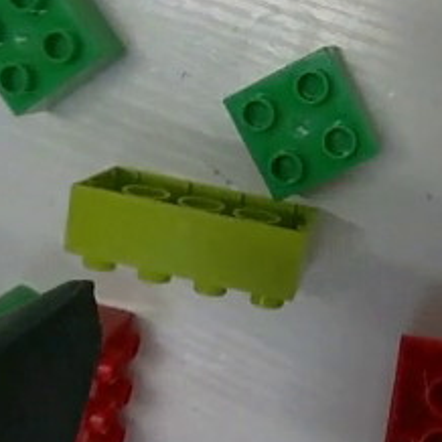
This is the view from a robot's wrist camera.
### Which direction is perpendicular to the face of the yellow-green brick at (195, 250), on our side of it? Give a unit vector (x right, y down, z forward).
x=-0.25, y=0.22, z=-0.94

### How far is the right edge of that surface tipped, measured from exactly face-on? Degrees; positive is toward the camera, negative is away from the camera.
17

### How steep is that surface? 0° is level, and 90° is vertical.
0°.

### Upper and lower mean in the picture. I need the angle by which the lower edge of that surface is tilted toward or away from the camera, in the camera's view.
15° away.

